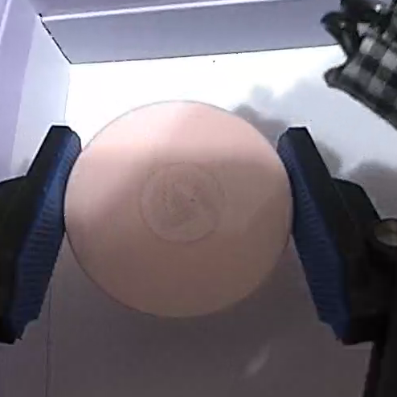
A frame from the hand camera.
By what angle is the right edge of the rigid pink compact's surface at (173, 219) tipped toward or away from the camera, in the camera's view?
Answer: Toward by 8 degrees.
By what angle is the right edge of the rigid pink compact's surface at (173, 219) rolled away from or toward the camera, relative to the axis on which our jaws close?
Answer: Toward by 7 degrees.
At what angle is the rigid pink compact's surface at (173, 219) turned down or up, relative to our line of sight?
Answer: Up by 6 degrees.
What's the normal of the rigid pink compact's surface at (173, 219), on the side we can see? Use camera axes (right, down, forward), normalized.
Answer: (-0.09, -0.15, -0.98)
